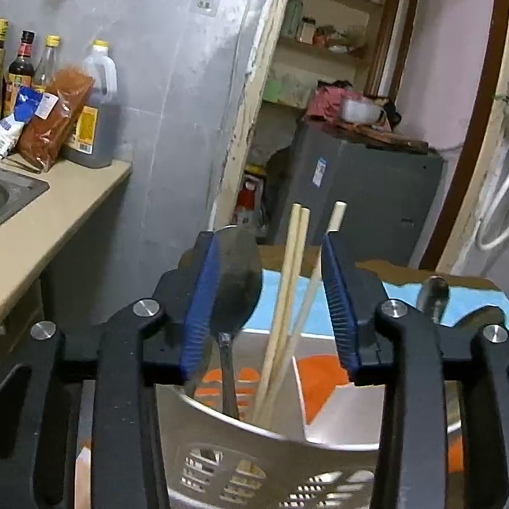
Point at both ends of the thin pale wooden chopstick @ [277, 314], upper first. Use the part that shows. [297, 203] and [255, 423]
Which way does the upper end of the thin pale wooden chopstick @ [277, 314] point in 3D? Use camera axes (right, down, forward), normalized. [0.20, -0.97, 0.15]
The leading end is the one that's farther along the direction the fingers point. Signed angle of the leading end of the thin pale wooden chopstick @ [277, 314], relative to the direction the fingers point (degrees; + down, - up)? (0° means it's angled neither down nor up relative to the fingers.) -49
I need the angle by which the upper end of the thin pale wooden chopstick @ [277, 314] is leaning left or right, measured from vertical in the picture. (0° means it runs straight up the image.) 11 degrees right
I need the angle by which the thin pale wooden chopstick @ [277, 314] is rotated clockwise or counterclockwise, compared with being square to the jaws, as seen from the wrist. 14 degrees clockwise
